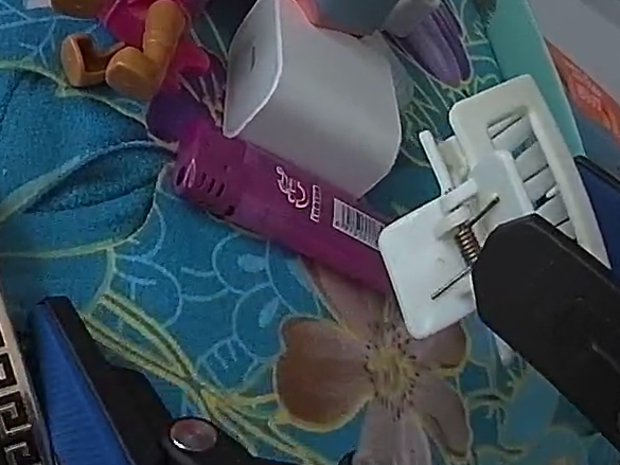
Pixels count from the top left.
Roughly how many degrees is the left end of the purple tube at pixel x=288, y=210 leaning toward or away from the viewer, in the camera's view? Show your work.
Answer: Ends: left x=175, y=150; right x=398, y=273
Axis, right to left (right, down, forward): [-0.78, -0.40, -0.48]
Result: Toward by 27°
